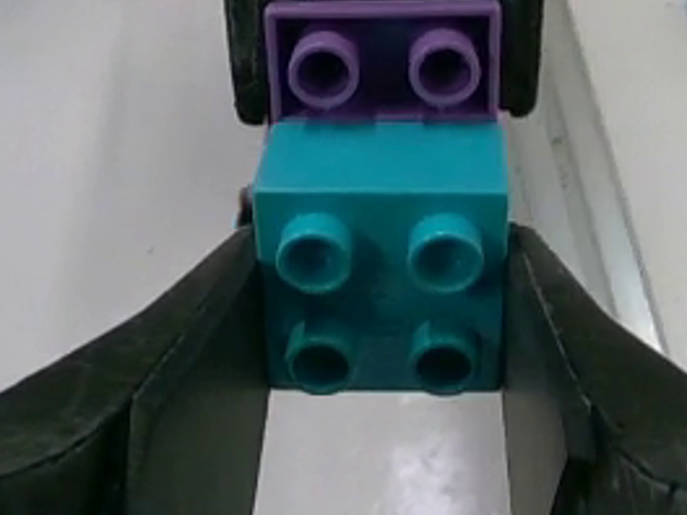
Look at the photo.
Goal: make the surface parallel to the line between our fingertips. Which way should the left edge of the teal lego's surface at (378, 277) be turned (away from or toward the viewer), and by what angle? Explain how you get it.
Normal (right, down, forward): x=-0.09, y=0.53, z=-0.84
Line between the fingertips: x=1.00, y=0.01, z=-0.09
Result: turn it 1° toward the viewer

